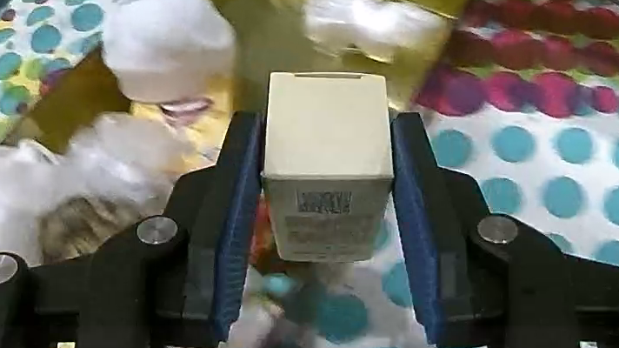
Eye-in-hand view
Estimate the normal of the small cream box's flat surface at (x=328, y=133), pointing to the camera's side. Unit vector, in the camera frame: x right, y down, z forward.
(-0.04, -0.46, -0.89)
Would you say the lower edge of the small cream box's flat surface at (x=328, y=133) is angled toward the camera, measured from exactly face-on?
Yes.
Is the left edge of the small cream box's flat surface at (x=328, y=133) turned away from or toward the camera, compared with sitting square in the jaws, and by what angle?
Away from the camera by 1 deg.
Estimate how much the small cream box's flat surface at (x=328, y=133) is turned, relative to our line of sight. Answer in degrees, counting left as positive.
1
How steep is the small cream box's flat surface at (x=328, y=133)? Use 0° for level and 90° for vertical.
2 deg.
